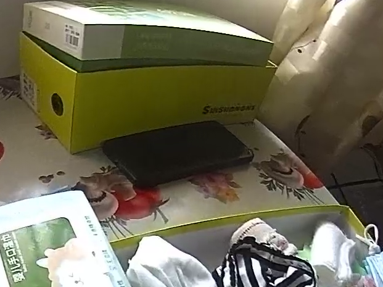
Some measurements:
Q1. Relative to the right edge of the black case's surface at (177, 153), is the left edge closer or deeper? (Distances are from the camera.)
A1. closer

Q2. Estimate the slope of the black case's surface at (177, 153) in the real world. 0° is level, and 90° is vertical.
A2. 1 degree

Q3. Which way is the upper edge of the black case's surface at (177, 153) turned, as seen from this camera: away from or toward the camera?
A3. away from the camera

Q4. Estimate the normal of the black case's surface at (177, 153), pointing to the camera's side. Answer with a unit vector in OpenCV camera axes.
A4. x=0.28, y=-0.78, z=-0.56

